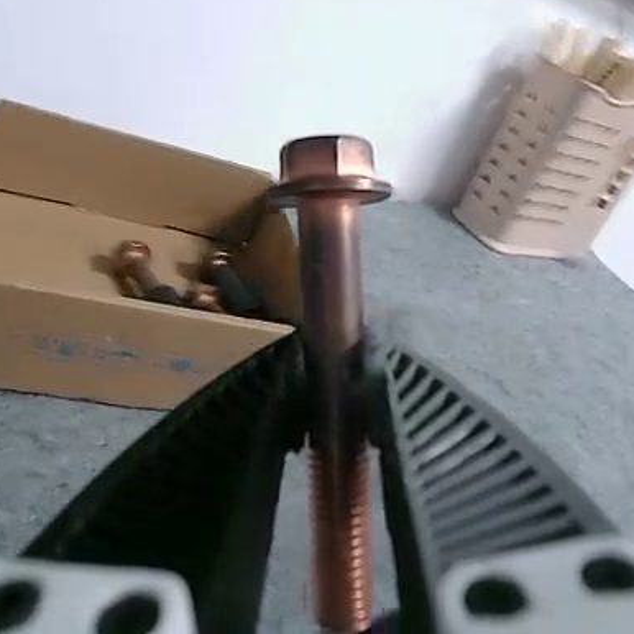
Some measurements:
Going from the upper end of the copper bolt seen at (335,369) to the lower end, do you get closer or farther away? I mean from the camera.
farther away
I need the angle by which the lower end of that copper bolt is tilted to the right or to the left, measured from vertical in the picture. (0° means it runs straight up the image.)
3° right
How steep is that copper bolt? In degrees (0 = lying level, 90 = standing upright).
52°
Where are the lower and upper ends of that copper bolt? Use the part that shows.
(347,633) and (325,135)
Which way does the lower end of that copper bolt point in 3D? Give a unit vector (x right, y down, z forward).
x=0.05, y=1.00, z=0.08
